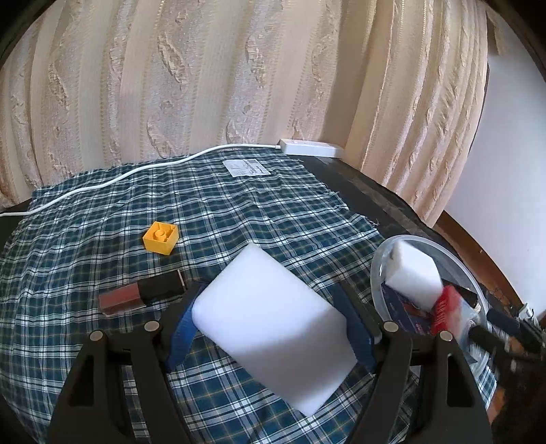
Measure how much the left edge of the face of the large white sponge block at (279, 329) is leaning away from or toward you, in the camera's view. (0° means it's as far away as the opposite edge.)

7° toward

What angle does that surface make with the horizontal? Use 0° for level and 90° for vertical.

19°

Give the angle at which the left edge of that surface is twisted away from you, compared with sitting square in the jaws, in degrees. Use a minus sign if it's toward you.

-4

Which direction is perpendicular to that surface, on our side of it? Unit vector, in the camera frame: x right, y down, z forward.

(0.10, -0.52, -0.85)

